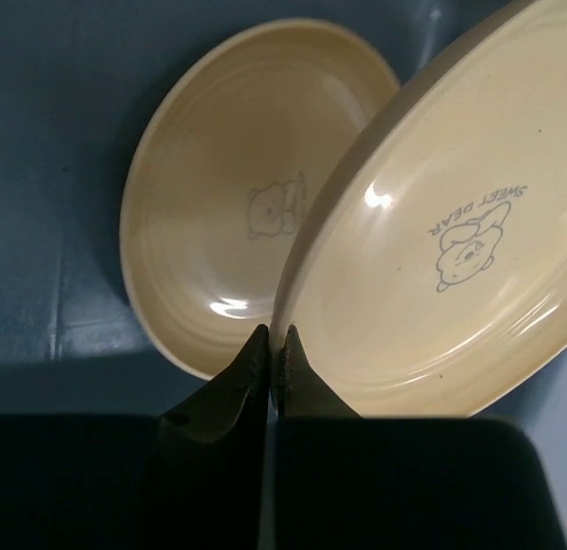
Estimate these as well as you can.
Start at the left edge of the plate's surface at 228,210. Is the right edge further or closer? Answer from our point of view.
further
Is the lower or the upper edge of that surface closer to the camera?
the upper edge
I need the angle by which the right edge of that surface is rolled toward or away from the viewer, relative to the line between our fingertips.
away from the viewer by 40°
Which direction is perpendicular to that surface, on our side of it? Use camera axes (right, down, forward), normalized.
(0.62, 0.36, -0.69)
